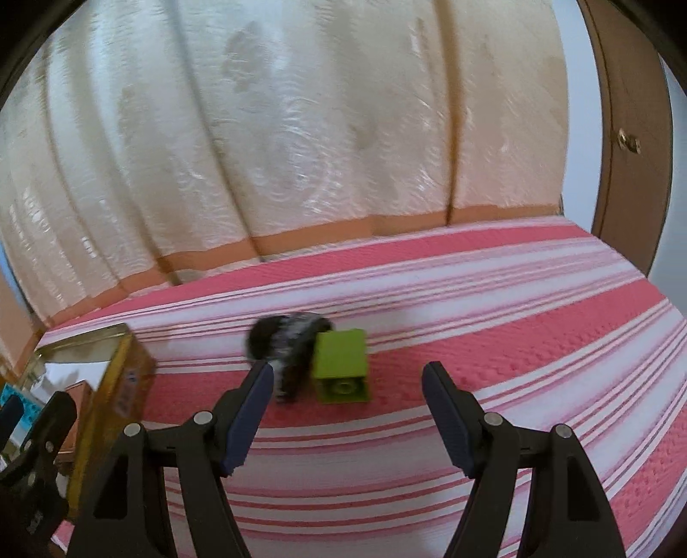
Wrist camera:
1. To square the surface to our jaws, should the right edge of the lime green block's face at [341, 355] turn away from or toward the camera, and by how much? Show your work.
Normal (right, down, forward): x=-0.13, y=-0.81, z=-0.57
Line between the fingertips: x=1.00, y=0.00, z=-0.01
Result: turn it away from the camera by 7 deg
